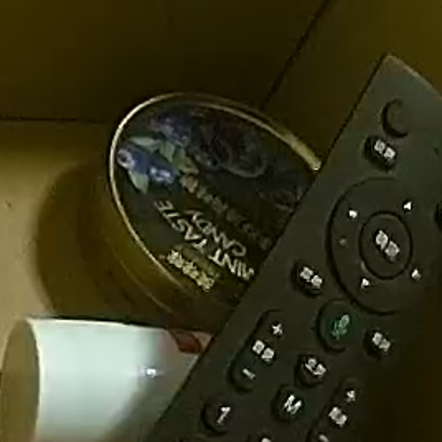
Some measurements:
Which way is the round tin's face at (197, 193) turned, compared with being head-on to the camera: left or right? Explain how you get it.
Normal (right, down, forward): x=0.35, y=-0.58, z=-0.73
Result: Right.
